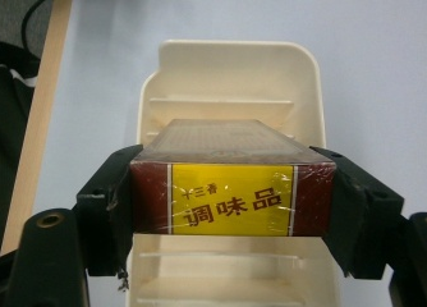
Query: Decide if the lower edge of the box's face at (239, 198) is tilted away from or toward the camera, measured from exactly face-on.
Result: Away.
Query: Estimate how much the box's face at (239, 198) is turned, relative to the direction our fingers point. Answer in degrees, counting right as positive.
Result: -1
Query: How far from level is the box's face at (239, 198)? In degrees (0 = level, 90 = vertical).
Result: 28°.
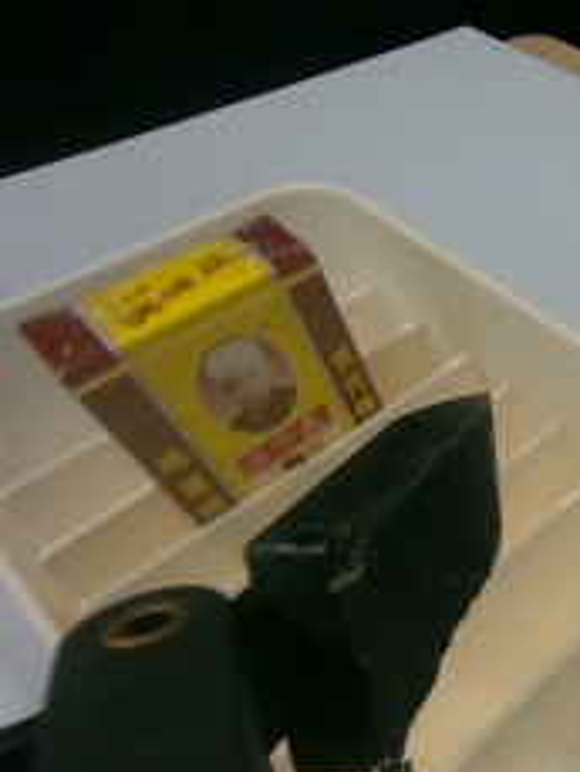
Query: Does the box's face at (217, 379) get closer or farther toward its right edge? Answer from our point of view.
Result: Farther.
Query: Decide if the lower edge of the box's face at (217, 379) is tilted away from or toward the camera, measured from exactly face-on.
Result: Away.
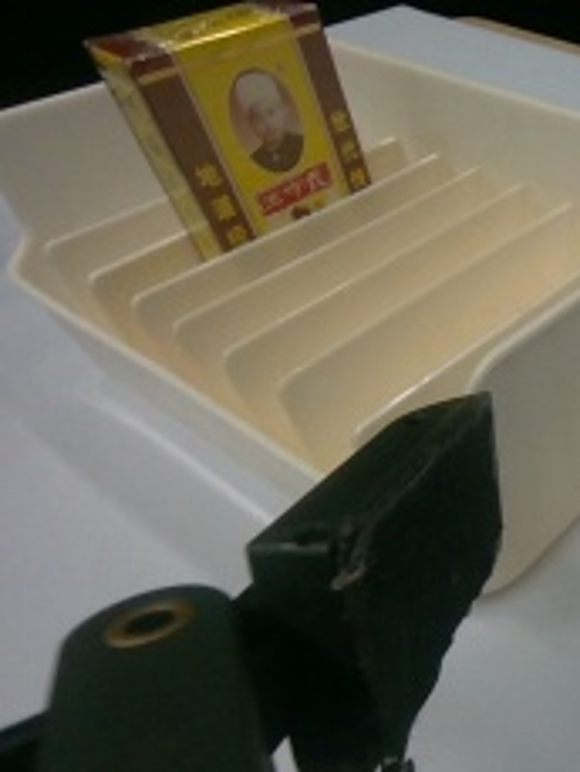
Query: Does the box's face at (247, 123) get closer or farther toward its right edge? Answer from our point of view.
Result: Farther.
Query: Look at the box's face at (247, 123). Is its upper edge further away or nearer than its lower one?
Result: Nearer.
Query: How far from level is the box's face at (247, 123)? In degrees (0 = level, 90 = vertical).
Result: 88°.
